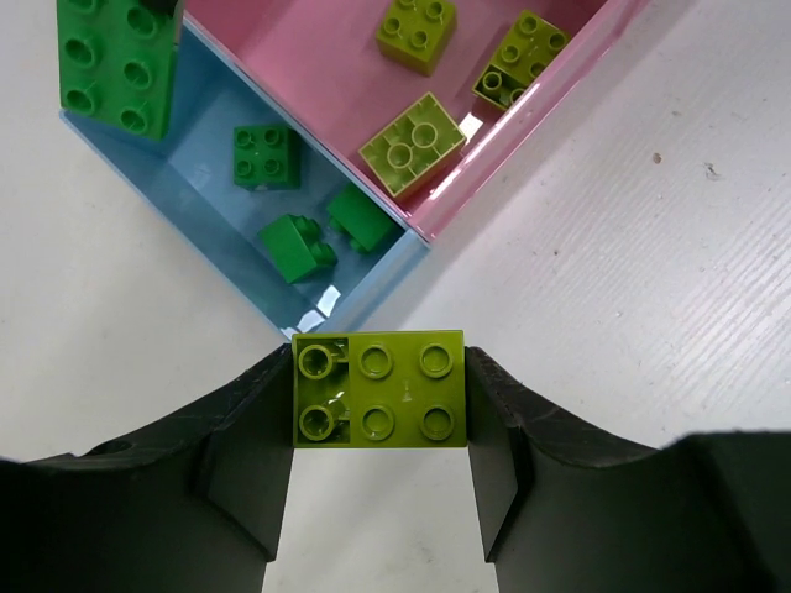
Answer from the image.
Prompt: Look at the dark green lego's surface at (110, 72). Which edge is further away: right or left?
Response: left

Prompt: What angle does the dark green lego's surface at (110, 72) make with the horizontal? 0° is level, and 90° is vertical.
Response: 35°

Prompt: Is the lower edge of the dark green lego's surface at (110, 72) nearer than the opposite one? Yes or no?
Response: no

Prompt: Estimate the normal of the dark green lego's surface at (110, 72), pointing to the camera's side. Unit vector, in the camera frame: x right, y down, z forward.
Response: (-0.10, 0.58, -0.80)

